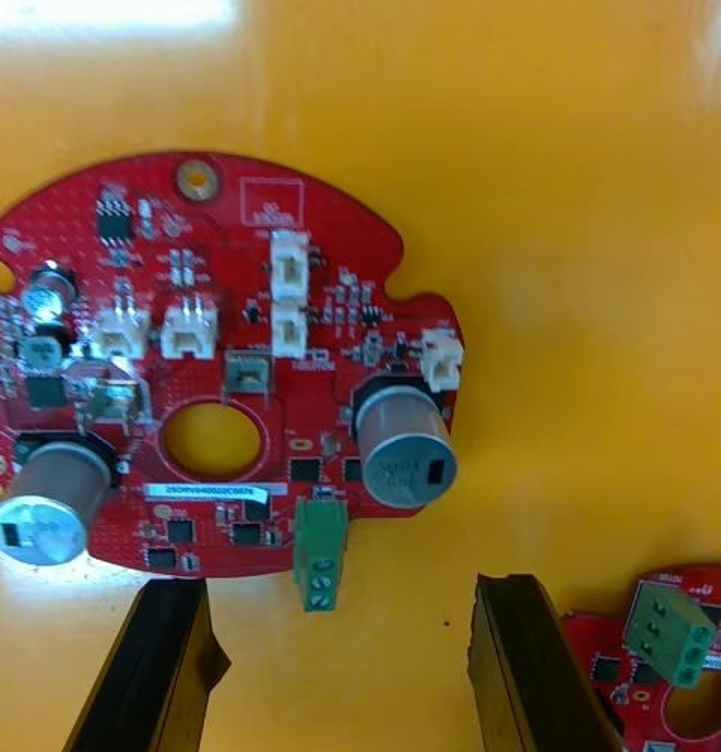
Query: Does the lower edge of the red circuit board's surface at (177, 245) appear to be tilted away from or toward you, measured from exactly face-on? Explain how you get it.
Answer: Normal (right, down, forward): (0.10, 0.53, -0.84)
Result: Away
